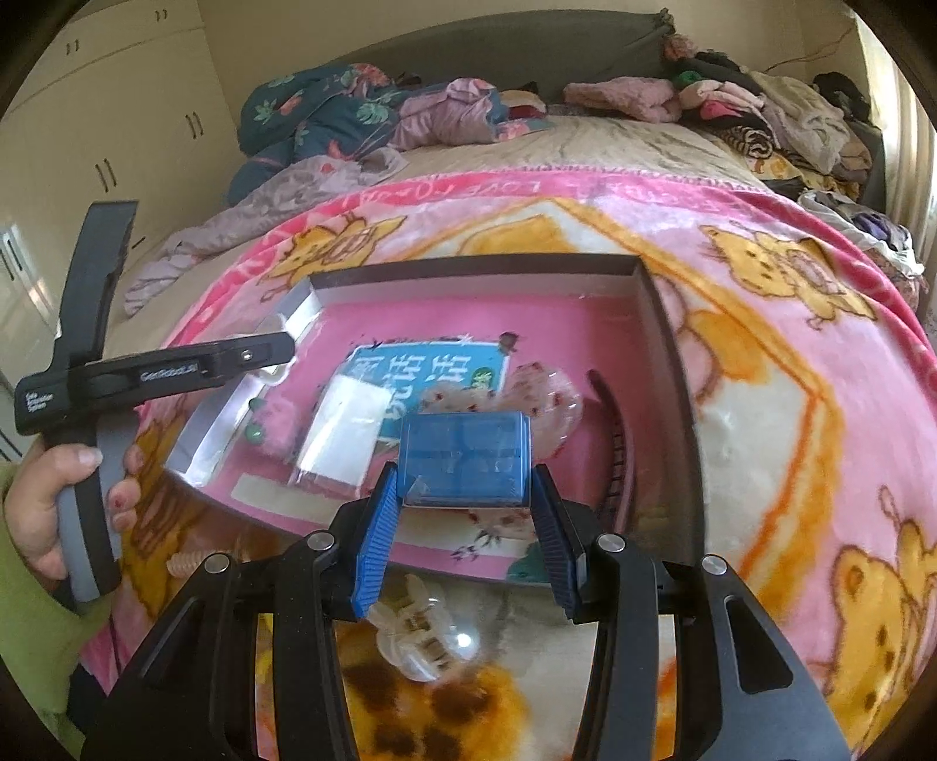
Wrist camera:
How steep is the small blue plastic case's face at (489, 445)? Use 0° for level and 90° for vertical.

19°

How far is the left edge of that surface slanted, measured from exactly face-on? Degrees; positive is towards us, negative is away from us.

-2

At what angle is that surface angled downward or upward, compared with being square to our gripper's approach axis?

39° upward

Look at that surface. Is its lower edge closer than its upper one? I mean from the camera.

yes

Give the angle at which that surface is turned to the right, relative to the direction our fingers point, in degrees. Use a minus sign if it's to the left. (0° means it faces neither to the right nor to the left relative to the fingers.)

-8

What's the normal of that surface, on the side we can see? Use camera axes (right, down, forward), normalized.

x=-0.10, y=-0.42, z=-0.90

